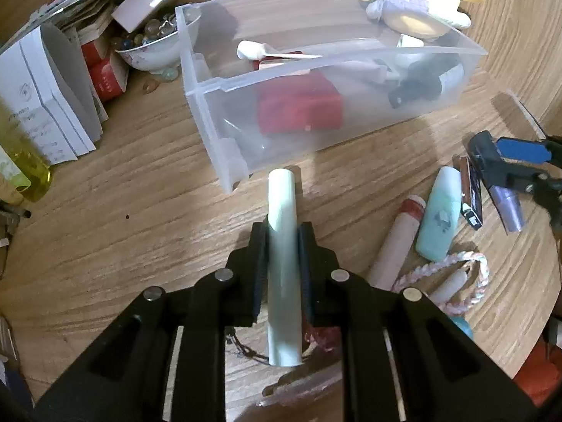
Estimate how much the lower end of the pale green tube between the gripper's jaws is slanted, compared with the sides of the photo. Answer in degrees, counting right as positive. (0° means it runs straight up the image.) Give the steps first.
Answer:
Ends: lower <287, 367>; upper <280, 168>
Result: 2
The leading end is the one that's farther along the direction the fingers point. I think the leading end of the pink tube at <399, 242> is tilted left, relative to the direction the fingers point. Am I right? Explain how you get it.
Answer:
Ends: upper <418, 195>; lower <376, 288>
Axis, lower to upper (right, down, forward): [0.58, -0.76, 0.29]
Fingers: [0.00, -0.42, 0.91]
Result: No
